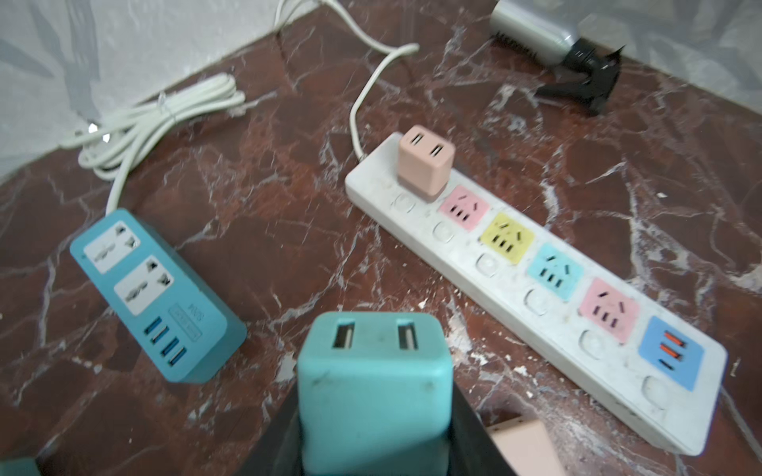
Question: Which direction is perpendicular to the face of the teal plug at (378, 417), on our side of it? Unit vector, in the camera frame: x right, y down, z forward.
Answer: [-0.01, 0.22, -0.98]

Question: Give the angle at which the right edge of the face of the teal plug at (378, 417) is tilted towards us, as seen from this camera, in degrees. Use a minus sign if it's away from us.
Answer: 1

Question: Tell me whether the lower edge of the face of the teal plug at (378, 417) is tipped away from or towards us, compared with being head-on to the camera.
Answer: away

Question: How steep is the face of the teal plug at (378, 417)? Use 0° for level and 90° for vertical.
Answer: 39 degrees

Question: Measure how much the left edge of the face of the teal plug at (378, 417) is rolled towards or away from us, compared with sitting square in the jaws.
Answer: 2 degrees away

